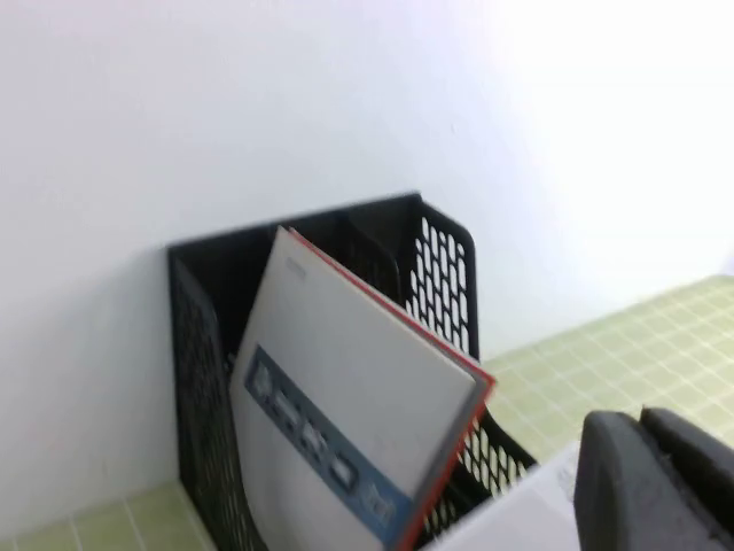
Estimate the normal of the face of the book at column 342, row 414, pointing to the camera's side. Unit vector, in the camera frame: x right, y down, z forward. [-0.72, 0.01, -0.69]
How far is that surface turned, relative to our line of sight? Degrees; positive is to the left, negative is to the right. 49
